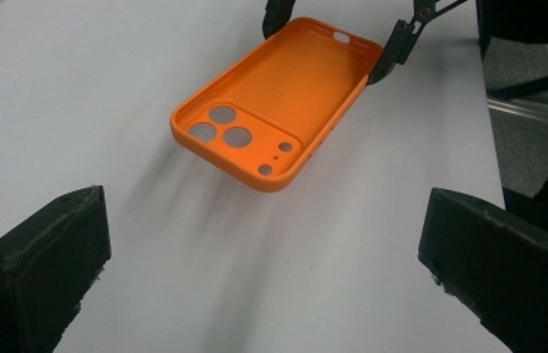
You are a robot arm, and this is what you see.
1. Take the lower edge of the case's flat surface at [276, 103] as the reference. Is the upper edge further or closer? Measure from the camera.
further
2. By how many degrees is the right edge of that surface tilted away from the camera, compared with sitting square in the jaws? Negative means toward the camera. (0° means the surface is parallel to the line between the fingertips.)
4
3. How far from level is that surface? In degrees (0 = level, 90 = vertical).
4 degrees
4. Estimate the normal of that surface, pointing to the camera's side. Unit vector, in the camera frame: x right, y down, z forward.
(0.16, -0.59, -0.79)
